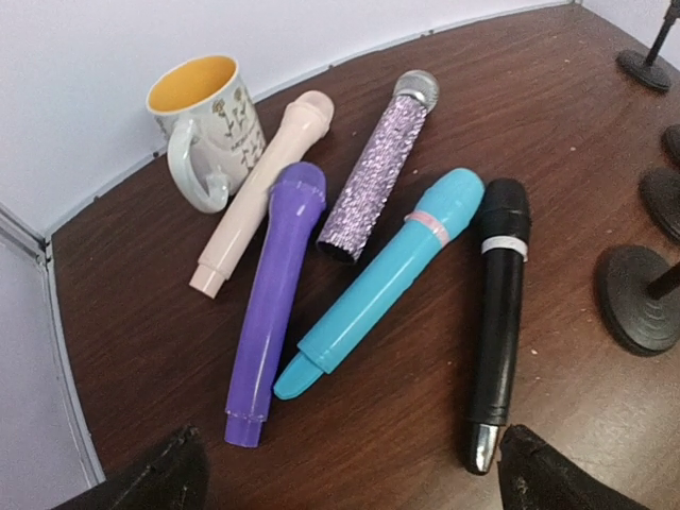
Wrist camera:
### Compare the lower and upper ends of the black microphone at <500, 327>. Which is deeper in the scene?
Upper

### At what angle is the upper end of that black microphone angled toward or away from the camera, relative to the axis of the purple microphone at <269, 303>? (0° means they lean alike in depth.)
Away by 1 degree

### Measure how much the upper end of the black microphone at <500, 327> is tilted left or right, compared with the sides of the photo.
Right by 5 degrees

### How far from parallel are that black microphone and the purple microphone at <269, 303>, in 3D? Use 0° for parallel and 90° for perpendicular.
3 degrees

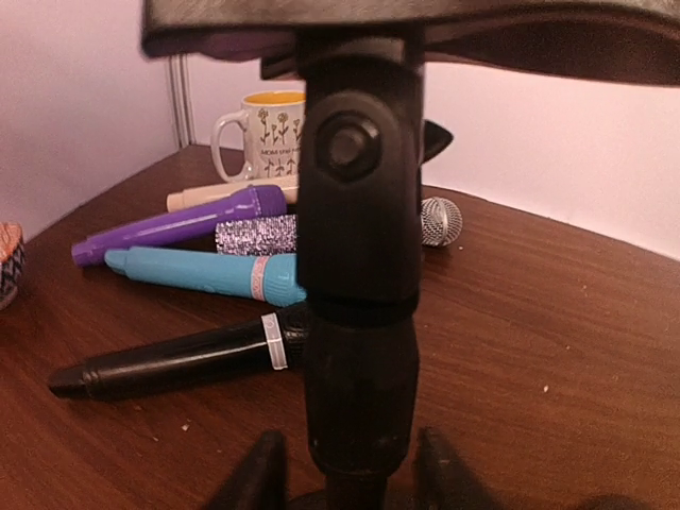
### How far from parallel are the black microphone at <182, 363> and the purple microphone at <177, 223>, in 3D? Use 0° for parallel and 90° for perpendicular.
2 degrees

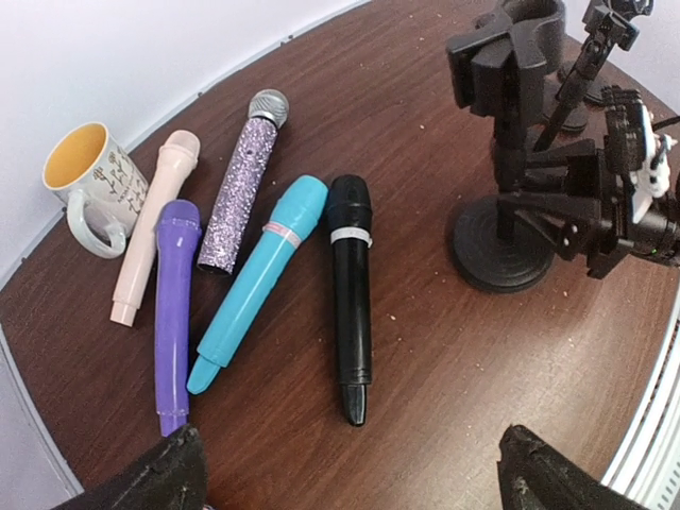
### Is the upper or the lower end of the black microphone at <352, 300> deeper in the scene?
Upper

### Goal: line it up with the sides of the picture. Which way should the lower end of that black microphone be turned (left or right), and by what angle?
Turn it left by 2 degrees

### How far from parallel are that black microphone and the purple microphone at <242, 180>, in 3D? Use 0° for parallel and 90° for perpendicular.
12 degrees

